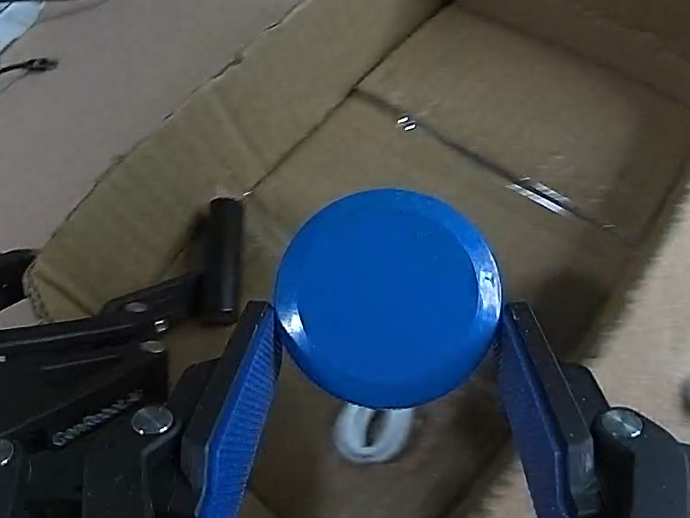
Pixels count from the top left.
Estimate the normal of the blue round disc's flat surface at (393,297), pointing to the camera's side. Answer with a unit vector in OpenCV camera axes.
x=-0.11, y=-0.16, z=-0.98
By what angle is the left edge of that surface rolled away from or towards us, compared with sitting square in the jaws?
3° away from us
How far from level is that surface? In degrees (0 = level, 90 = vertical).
18°
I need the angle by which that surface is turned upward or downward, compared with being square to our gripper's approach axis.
33° upward
